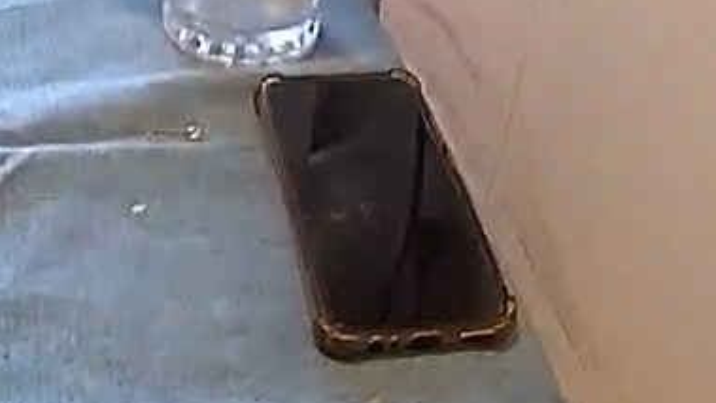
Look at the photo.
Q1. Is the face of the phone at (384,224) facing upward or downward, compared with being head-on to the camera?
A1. up

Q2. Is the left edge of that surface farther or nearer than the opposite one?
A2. nearer

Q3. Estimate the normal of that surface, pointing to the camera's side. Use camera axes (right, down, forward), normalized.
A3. x=0.13, y=-0.77, z=-0.62

